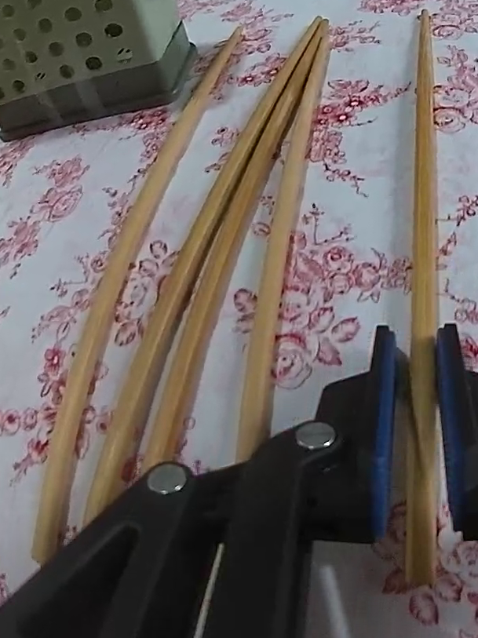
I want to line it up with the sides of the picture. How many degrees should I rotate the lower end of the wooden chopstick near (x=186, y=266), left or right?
Turn it 24° right.

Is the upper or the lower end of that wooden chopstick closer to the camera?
Lower.

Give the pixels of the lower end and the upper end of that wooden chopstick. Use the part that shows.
(x=97, y=528) and (x=319, y=18)

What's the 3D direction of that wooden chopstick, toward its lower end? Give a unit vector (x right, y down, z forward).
x=-0.32, y=0.87, z=-0.37

